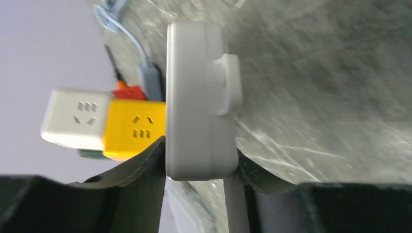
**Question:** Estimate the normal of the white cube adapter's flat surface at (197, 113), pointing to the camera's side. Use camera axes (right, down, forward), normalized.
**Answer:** x=0.08, y=-0.15, z=-0.98

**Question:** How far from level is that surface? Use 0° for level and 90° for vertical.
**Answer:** 70 degrees

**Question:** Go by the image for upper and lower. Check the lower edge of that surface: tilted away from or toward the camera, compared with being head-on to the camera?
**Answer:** toward the camera

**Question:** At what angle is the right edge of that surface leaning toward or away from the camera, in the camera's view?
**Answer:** 2 degrees away from the camera

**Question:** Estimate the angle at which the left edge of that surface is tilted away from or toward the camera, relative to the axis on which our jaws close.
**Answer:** 5 degrees toward the camera

